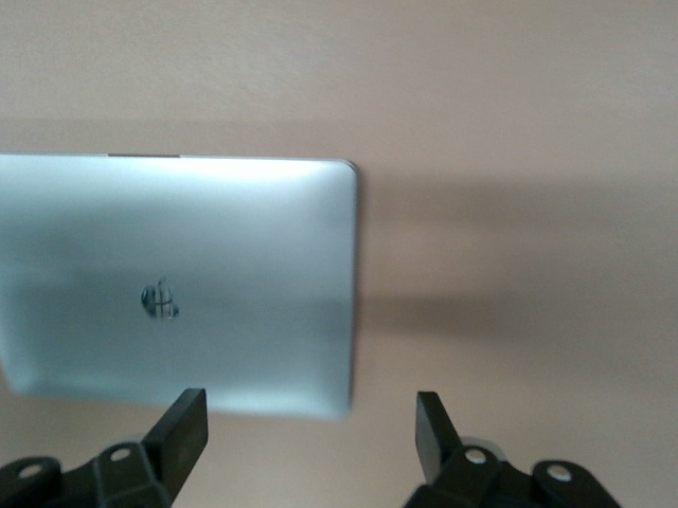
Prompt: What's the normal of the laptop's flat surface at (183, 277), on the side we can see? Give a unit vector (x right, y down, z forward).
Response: x=-0.08, y=0.30, z=-0.95

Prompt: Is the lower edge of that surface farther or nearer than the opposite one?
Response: Farther

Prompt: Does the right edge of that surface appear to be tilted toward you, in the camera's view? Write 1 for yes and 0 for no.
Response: 1

